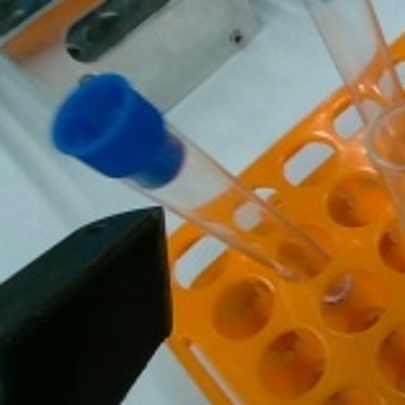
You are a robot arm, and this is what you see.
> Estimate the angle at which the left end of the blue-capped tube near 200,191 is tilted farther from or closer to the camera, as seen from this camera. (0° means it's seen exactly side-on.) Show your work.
Ends: left 67,99; right 319,272
Axis, right to left (right, down, forward): (-0.55, -0.38, -0.74)
Result: 51° closer to the camera
